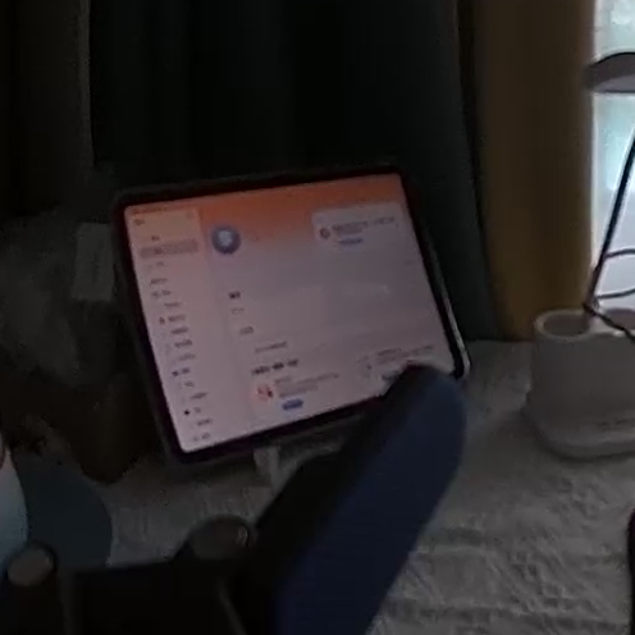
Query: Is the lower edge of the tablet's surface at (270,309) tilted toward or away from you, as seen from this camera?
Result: toward
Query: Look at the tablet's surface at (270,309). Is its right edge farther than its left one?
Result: yes
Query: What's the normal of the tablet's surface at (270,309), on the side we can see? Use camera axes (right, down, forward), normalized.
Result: (0.36, -0.16, -0.92)
